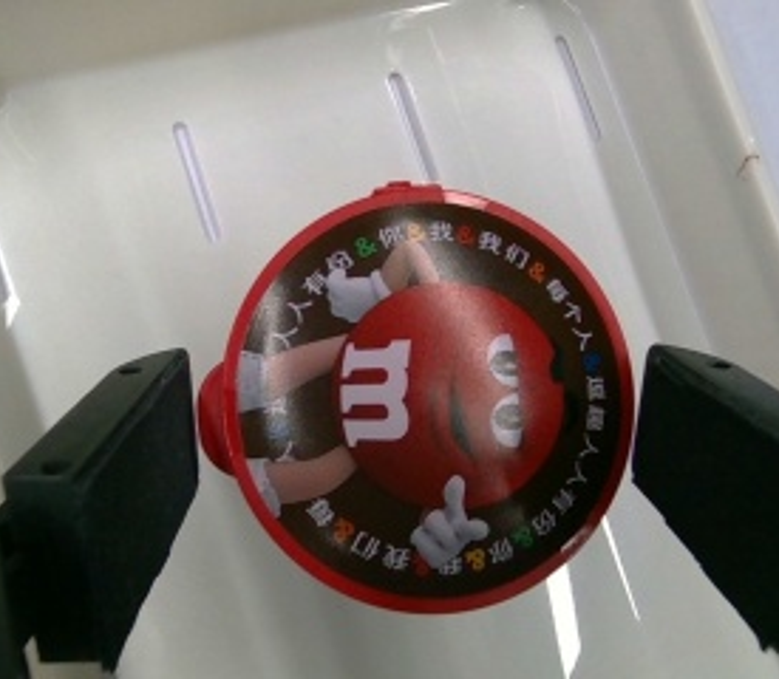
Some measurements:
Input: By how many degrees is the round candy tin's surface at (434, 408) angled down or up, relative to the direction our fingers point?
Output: 24° up
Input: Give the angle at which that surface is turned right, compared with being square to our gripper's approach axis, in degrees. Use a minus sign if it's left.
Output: 6
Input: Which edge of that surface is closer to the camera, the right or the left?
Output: left
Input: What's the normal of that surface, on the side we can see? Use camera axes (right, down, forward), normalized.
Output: (0.15, -0.10, -0.98)
